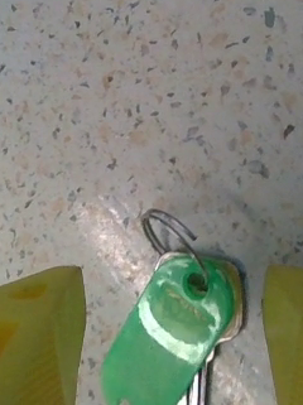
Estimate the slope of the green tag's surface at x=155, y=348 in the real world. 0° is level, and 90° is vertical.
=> 3 deg
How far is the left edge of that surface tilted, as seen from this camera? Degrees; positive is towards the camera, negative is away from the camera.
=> -34
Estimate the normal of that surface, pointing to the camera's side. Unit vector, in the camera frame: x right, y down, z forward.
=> [-0.55, 0.06, -0.84]
